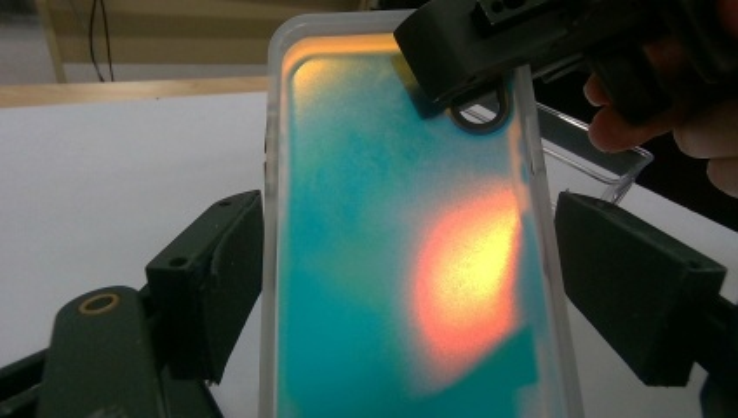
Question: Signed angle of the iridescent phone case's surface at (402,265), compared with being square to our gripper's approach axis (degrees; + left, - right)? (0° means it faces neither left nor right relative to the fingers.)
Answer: 4

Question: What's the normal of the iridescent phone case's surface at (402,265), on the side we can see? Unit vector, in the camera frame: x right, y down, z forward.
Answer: [-0.06, -0.23, -0.97]

